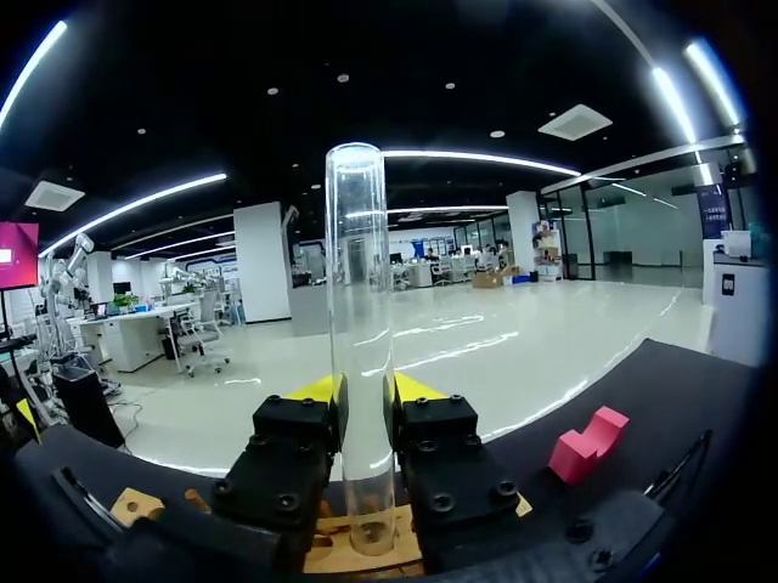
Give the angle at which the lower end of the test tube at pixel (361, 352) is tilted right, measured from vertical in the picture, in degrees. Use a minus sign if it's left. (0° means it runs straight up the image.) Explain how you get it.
Ends: lower (374, 554); upper (355, 143)
Result: 3

